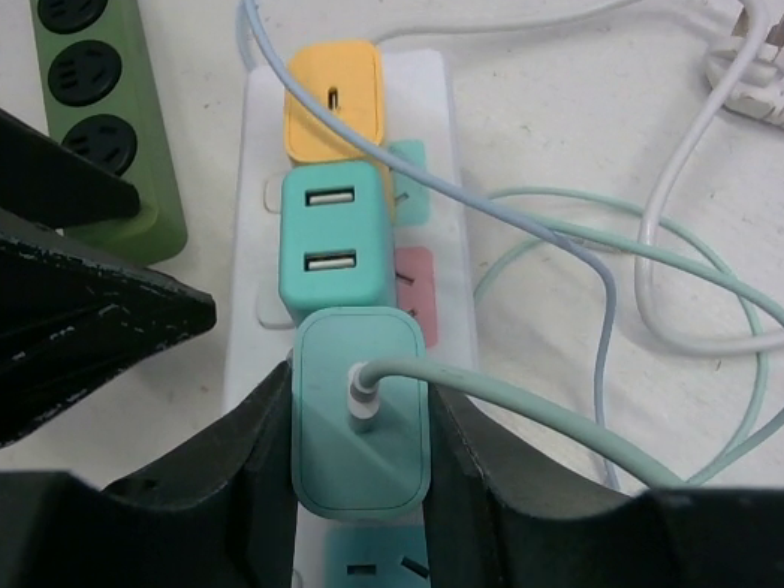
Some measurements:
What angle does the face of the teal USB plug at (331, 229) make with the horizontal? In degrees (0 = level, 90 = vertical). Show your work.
Normal (right, down, forward): x=-0.04, y=-0.40, z=-0.91
Up: x=-0.08, y=-0.30, z=-0.95
Result: 7 degrees
